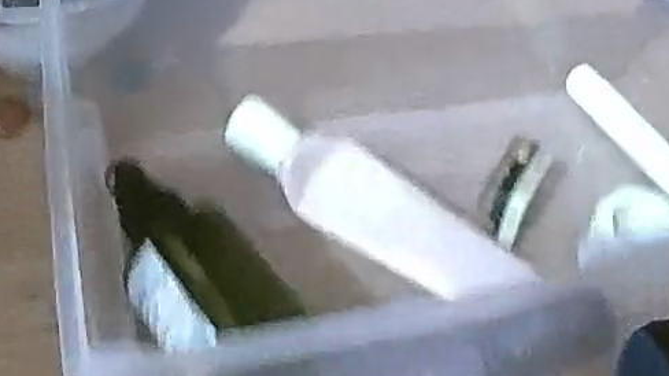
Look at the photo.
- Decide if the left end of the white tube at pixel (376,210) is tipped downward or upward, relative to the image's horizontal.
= Upward.
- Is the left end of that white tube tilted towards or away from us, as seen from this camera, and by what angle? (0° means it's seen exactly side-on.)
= 13° away from us.
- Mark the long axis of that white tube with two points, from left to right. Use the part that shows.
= (229,117) and (523,301)
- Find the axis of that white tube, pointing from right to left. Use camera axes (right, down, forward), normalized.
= [-0.81, -0.51, 0.27]
